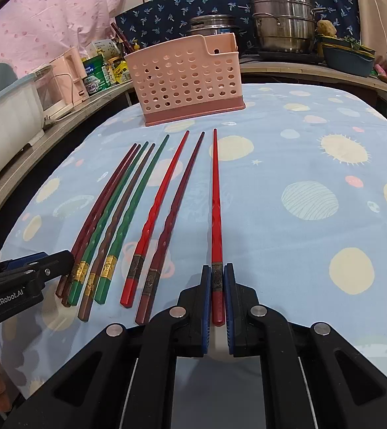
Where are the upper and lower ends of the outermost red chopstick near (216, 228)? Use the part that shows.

(215, 129) and (218, 326)

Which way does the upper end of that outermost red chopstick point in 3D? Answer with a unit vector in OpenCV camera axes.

[0.06, -0.73, 0.68]

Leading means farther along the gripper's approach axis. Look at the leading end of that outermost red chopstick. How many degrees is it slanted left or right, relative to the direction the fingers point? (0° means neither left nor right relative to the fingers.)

Left by 1°.

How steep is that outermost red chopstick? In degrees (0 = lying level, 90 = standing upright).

1°.

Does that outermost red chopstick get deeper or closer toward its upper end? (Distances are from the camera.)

Deeper.

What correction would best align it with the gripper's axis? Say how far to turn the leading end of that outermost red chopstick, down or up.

Turn it down by 34°.

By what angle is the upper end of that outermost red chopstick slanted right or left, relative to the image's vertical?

Left by 1°.

